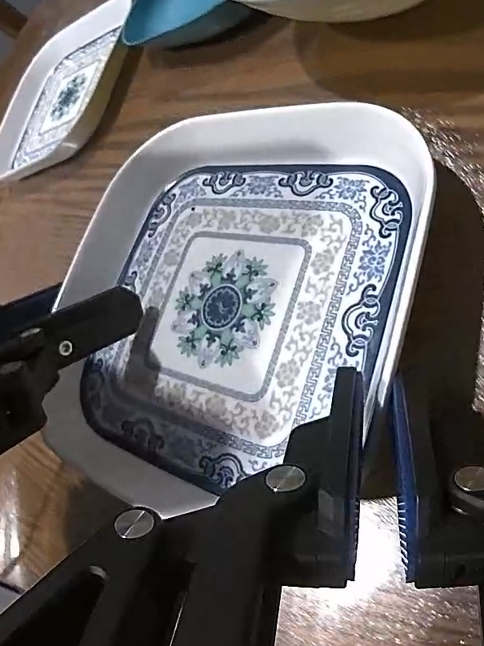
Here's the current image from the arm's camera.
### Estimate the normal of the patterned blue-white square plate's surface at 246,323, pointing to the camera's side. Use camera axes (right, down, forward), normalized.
(-0.55, -0.31, -0.78)

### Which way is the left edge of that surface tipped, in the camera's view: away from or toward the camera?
away

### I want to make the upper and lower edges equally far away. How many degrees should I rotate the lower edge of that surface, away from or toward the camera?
turn it 22° away from the camera

